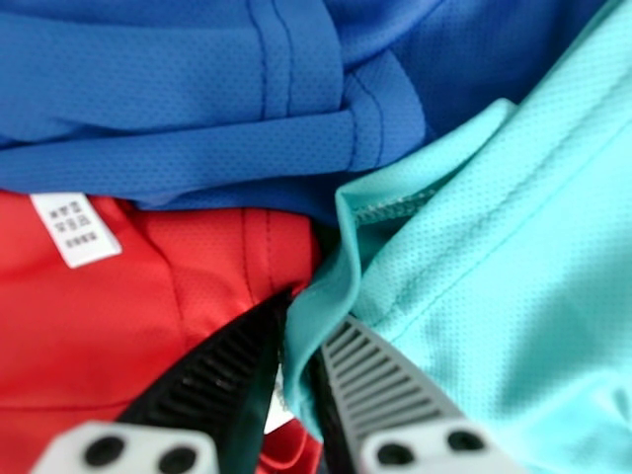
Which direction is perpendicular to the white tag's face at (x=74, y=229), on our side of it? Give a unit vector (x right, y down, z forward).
(-0.06, 0.28, -0.96)
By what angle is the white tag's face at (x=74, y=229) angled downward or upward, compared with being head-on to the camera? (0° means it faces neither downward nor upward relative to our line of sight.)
downward by 18°
